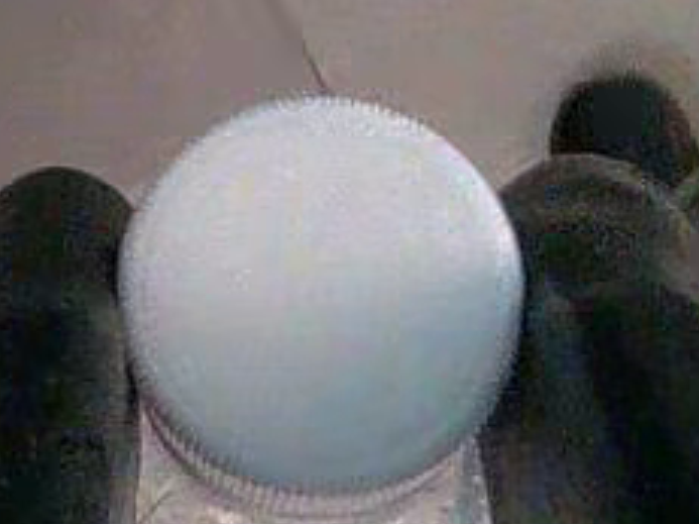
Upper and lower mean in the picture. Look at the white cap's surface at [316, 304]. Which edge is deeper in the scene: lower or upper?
the upper edge
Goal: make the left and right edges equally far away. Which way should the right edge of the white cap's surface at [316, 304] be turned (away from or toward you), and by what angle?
turn it toward me by 2 degrees
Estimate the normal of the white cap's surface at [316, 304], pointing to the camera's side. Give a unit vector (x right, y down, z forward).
(0.06, -0.36, -0.93)
